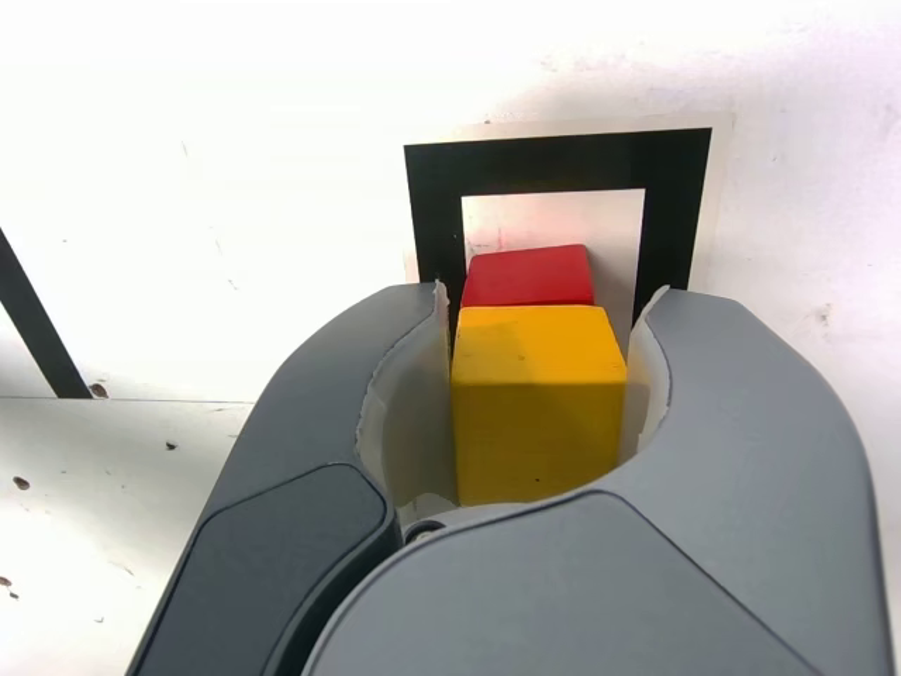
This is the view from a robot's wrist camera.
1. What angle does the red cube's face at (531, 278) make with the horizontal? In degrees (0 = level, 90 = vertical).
88 deg
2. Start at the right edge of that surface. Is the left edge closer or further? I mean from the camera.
further
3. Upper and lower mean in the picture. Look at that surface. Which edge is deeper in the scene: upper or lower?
upper
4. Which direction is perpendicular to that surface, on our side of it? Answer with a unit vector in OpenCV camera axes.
(-0.15, -0.83, -0.54)
